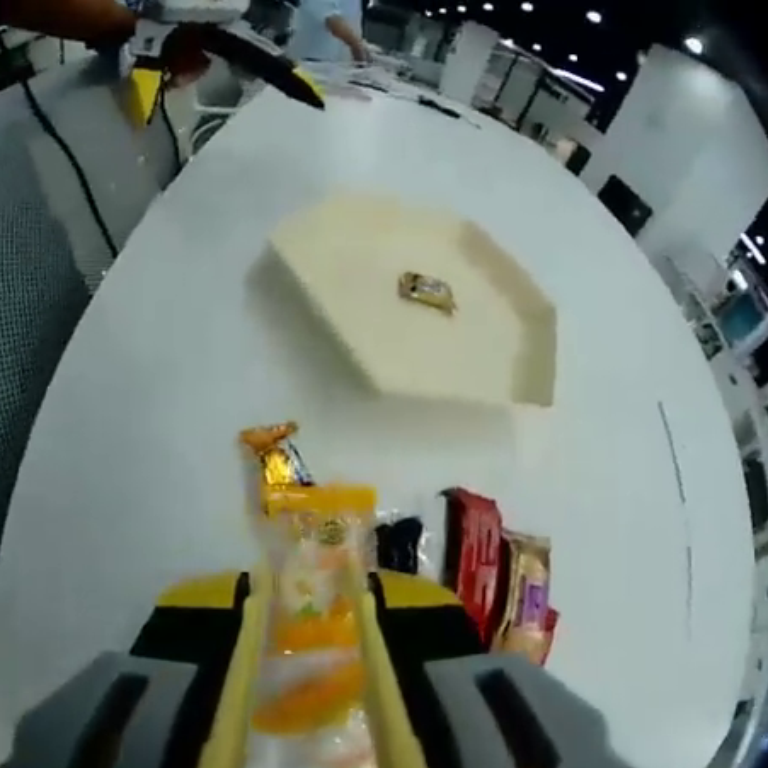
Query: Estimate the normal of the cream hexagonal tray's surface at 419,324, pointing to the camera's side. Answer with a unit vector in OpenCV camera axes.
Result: x=0.35, y=-0.52, z=-0.78
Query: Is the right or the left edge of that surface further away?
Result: Right.
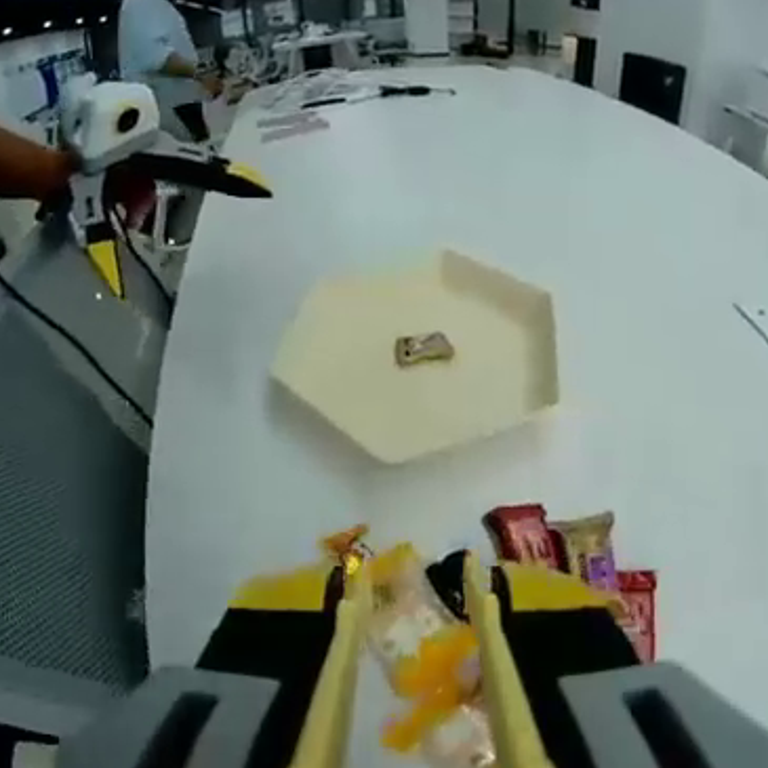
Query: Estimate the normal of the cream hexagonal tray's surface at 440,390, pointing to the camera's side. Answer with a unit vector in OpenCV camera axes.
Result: x=-0.09, y=-0.66, z=-0.75
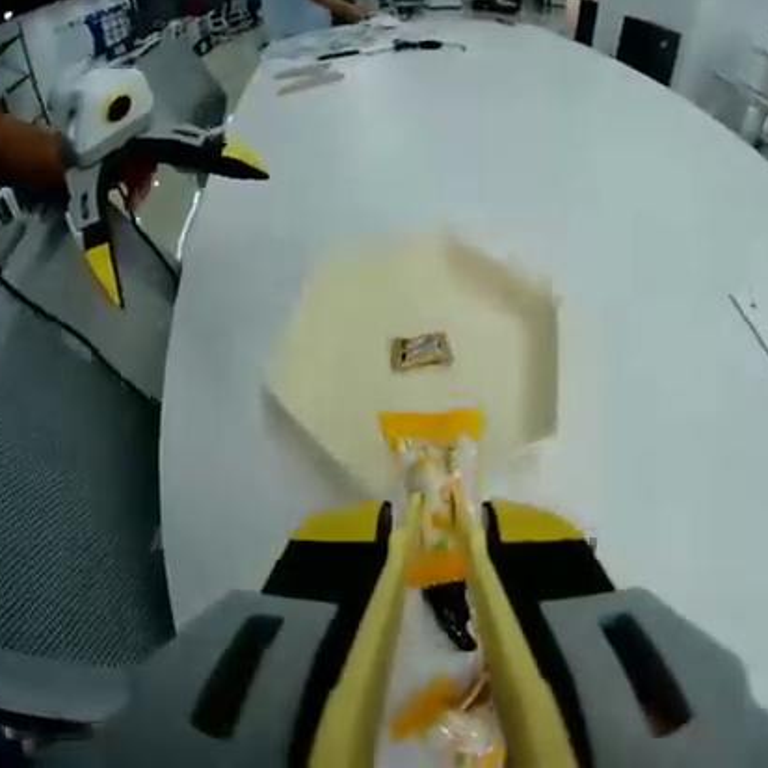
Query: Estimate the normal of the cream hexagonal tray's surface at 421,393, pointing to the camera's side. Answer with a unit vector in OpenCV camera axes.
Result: x=-0.10, y=-0.47, z=-0.88
